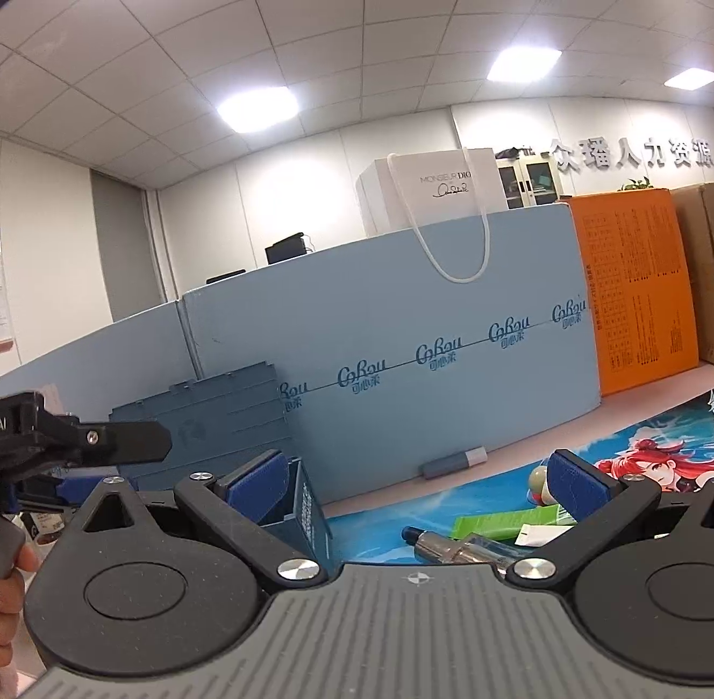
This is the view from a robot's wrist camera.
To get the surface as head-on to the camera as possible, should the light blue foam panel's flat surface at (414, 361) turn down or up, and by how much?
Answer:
turn it up by 9 degrees
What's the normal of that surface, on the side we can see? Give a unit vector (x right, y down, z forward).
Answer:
[0.07, 0.13, -0.99]
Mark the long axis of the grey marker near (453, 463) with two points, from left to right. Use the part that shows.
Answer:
(419, 474) and (486, 453)
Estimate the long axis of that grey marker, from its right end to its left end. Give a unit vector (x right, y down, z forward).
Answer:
[-0.96, 0.27, 0.06]
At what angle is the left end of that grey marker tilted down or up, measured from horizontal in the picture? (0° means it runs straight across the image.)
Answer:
down by 17 degrees
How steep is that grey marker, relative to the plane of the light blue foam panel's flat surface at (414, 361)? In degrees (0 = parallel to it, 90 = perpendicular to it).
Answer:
5 degrees
